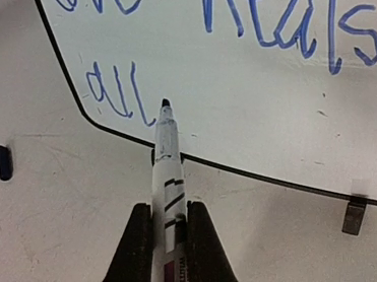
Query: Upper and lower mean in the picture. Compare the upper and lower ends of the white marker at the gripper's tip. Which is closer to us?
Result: the lower end
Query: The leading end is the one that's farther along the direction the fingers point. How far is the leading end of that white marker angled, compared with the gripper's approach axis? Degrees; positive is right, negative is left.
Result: -1
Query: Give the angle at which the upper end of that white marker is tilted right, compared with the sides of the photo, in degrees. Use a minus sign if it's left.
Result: -1
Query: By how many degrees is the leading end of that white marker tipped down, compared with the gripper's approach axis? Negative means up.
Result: -3
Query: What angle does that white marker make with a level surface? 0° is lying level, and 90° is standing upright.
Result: 18 degrees
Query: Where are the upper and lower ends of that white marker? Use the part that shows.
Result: column 166, row 99 and column 170, row 281
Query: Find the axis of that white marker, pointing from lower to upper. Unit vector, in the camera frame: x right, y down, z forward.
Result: x=-0.06, y=-0.72, z=0.69
